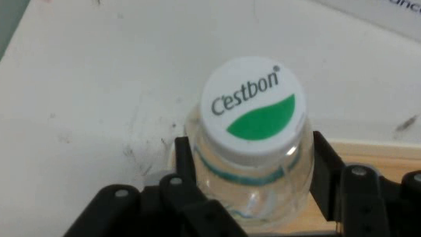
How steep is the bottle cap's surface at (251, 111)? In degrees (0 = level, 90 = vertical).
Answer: 4 degrees
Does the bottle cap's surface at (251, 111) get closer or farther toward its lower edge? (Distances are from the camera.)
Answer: closer
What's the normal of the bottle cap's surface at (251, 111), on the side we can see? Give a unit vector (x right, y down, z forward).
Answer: x=-0.08, y=-0.34, z=-0.94
